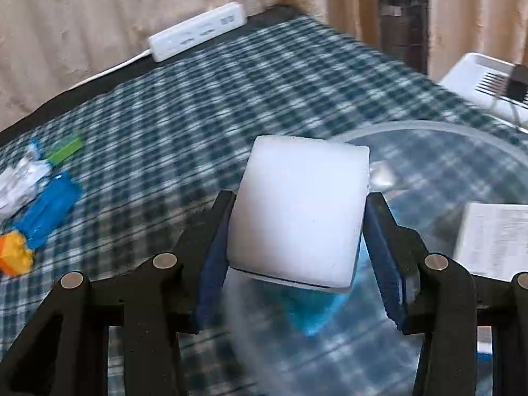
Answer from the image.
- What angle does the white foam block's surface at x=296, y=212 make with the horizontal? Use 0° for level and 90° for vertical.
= 17 deg
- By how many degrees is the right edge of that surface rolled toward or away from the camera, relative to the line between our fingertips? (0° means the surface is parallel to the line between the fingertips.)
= 6 deg toward
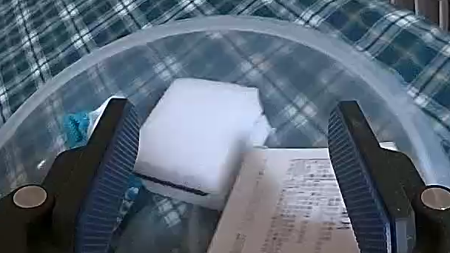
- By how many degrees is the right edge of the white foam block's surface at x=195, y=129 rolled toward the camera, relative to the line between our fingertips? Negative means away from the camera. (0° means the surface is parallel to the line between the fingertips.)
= 14
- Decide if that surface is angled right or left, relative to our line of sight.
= Left
